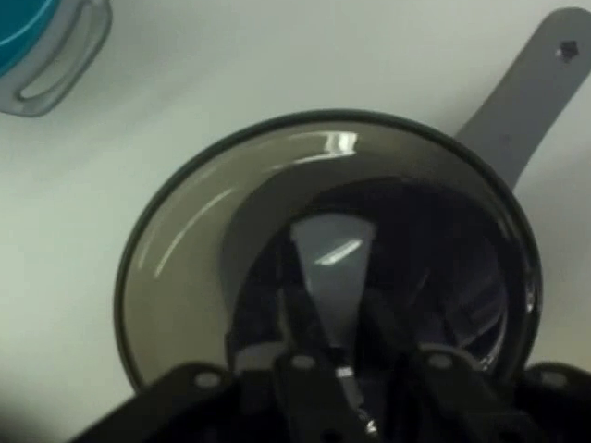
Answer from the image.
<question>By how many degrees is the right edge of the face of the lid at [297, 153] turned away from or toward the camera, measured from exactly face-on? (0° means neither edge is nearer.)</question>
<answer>Away from the camera by 5 degrees</answer>
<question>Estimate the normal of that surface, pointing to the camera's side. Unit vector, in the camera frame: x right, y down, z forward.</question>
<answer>[0.09, 0.22, -0.97]</answer>
